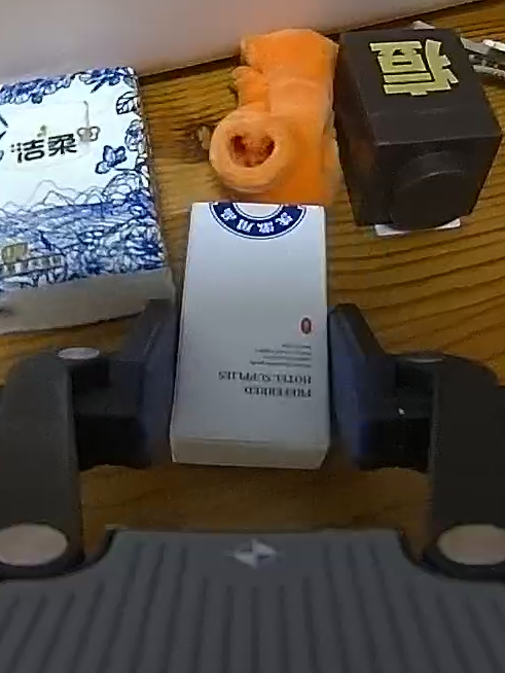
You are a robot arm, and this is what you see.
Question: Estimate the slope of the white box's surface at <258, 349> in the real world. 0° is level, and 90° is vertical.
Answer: 3 deg

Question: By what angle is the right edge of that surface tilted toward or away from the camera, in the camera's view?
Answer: 0 deg

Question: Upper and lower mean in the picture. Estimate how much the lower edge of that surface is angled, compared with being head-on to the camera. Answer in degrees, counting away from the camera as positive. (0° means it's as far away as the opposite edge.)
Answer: -24

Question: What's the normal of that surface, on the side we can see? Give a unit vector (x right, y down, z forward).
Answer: x=-0.01, y=-0.42, z=-0.91

